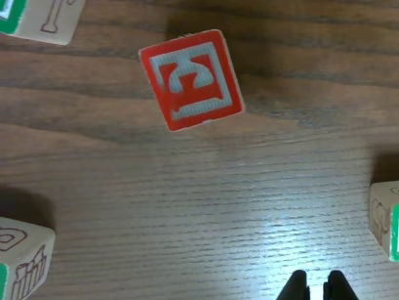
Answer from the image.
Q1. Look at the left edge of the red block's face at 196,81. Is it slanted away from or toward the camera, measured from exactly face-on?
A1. away from the camera

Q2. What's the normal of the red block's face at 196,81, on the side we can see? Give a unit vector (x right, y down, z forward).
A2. (-0.17, 0.19, -0.97)

